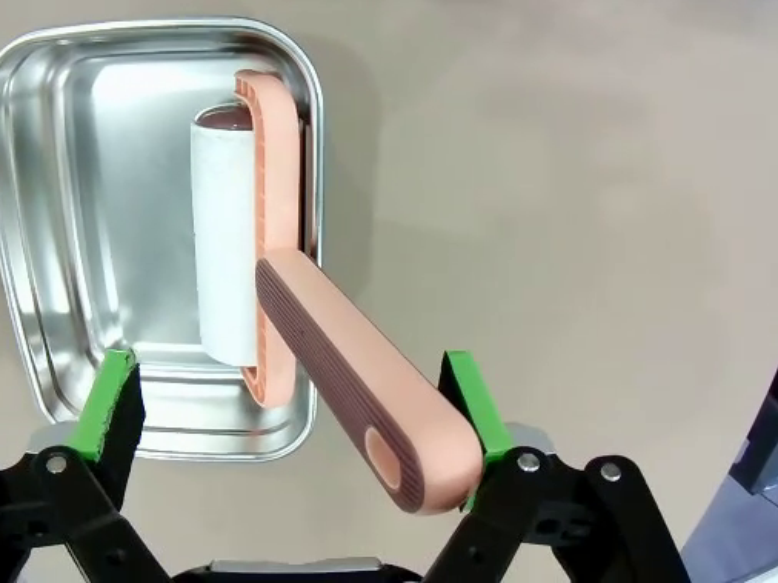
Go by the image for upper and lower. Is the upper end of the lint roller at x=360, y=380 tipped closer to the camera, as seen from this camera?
No

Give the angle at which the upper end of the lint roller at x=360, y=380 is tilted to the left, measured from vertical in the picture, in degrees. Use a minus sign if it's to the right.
37

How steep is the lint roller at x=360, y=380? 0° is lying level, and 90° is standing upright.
70°

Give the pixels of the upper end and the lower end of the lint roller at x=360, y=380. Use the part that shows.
x=266, y=251 and x=456, y=508

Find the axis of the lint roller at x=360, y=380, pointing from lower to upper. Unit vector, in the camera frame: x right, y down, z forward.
[-0.46, -0.44, 0.77]

